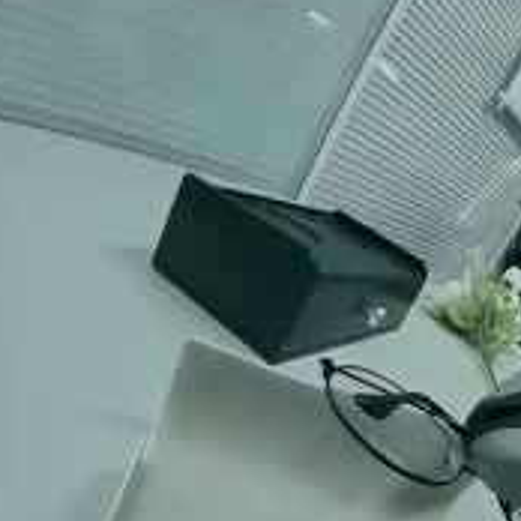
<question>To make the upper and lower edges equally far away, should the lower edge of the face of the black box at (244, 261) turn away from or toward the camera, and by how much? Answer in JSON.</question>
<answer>{"turn": "away", "degrees": 3}</answer>
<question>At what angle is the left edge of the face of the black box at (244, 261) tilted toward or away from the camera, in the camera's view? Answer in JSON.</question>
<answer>{"direction": "away", "degrees": 38}</answer>
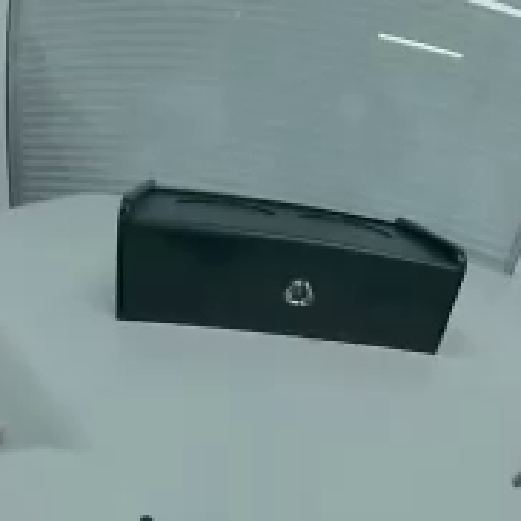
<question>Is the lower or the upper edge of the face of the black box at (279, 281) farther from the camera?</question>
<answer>the lower edge</answer>
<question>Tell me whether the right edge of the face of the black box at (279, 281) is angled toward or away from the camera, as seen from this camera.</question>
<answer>away</answer>
